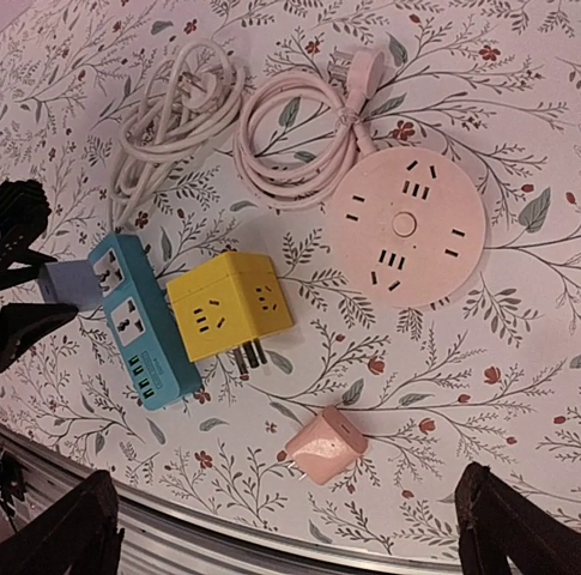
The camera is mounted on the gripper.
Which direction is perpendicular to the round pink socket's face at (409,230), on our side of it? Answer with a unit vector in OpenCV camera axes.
[-0.40, 0.02, -0.91]
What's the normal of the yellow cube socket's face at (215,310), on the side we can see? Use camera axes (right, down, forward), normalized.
[-0.40, 0.02, -0.92]
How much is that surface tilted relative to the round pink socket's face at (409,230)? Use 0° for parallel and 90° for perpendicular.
0 degrees.
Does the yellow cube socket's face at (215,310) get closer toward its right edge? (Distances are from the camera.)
Yes.
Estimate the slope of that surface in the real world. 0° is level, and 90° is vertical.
0 degrees.
